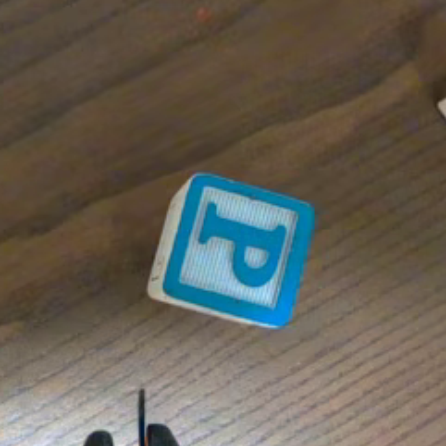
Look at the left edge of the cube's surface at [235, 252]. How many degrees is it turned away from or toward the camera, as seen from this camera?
14° toward.
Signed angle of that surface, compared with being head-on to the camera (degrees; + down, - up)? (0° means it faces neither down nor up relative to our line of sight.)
-5
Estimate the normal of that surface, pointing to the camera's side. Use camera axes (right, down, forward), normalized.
x=0.22, y=-0.13, z=-0.97
